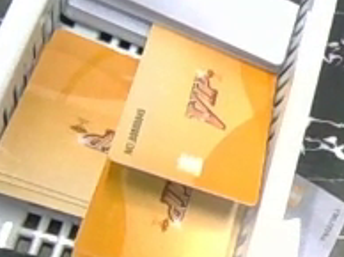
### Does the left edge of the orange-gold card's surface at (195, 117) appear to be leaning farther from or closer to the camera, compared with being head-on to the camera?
Closer to the camera

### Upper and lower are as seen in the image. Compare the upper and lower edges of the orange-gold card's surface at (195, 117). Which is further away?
The upper edge

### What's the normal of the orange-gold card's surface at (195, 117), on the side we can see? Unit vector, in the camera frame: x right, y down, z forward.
x=0.29, y=-0.65, z=-0.70

